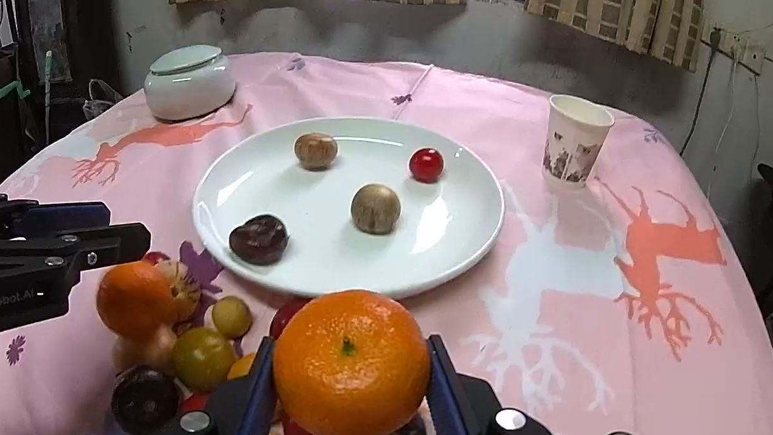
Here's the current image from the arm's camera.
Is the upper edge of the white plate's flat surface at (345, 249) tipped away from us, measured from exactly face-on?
Yes
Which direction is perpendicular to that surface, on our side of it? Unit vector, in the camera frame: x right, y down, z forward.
[0.05, -0.78, -0.63]
